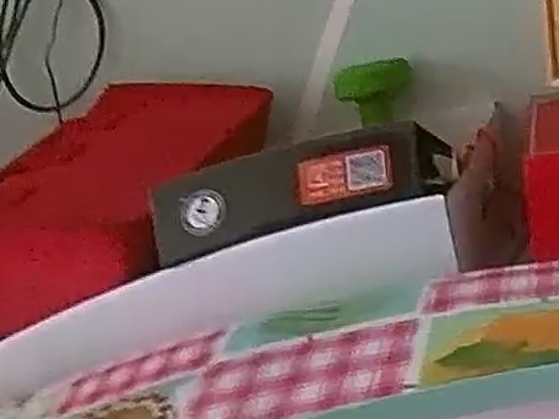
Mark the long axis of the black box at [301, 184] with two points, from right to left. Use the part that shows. [452, 152] and [153, 230]
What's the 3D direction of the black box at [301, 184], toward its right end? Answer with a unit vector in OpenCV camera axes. x=0.95, y=-0.21, z=-0.25
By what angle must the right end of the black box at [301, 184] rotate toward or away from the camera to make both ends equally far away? Turn it 13° away from the camera
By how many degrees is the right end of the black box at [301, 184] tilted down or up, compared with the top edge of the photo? 15° up
